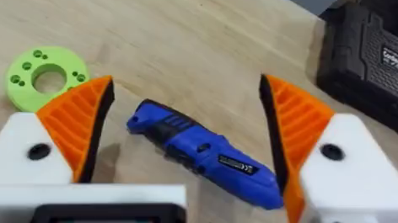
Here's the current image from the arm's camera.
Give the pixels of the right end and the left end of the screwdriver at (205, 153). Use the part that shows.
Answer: (283, 205) and (136, 108)
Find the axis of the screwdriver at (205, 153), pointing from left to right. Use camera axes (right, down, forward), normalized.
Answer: x=0.84, y=0.54, z=0.04
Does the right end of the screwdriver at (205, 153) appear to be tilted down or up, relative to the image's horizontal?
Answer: down
